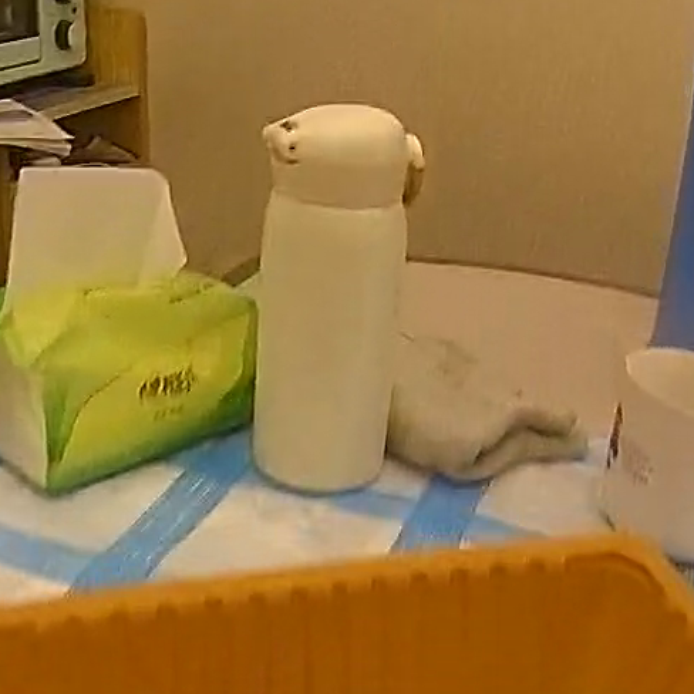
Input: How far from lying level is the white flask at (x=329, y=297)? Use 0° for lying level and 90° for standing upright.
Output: 89°
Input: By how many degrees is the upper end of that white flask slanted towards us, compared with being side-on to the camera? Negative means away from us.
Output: 20
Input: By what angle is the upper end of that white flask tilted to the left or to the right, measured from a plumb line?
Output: Right by 1°
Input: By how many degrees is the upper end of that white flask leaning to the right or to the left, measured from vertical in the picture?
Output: Right by 5°
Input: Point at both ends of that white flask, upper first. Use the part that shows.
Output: (x=344, y=103) and (x=312, y=491)
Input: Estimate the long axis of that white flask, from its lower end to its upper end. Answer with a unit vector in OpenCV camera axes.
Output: [0.10, -0.92, -0.38]
